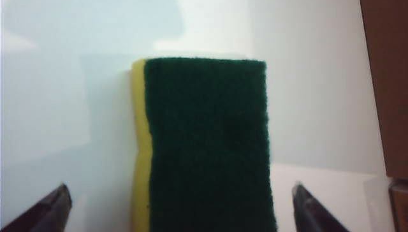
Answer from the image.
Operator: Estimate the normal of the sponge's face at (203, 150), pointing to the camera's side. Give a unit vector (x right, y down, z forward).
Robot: [0.48, 0.02, -0.88]
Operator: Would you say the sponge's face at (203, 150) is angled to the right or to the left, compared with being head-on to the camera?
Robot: to the right
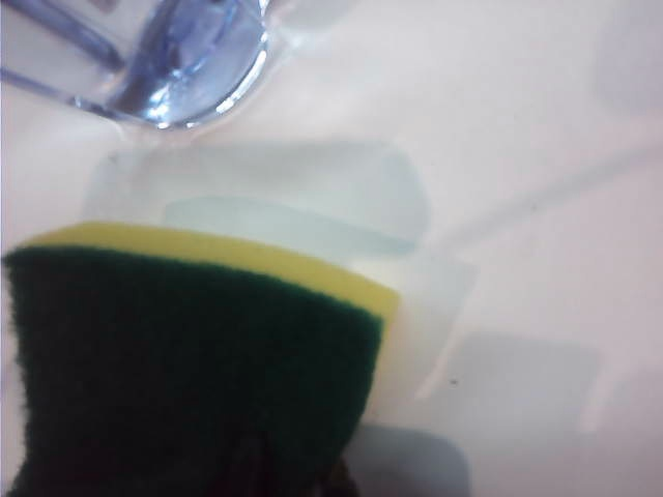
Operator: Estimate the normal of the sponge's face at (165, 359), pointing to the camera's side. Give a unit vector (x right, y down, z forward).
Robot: [-0.32, -0.05, -0.95]
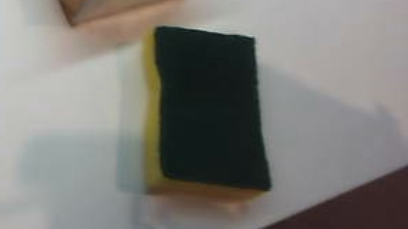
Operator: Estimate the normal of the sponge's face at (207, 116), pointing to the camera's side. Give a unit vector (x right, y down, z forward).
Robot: [0.45, -0.30, -0.84]
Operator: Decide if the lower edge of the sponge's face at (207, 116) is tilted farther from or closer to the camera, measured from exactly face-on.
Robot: closer to the camera
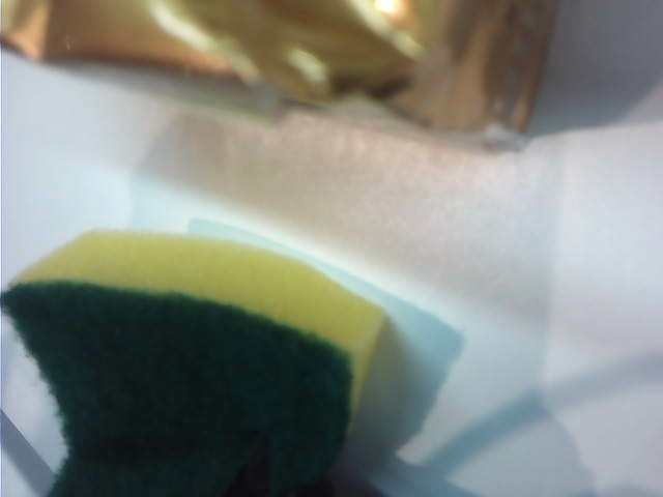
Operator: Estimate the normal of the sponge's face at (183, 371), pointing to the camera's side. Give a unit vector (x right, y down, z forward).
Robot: [-0.19, 0.21, -0.96]
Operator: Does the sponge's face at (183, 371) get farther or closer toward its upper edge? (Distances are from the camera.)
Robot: closer
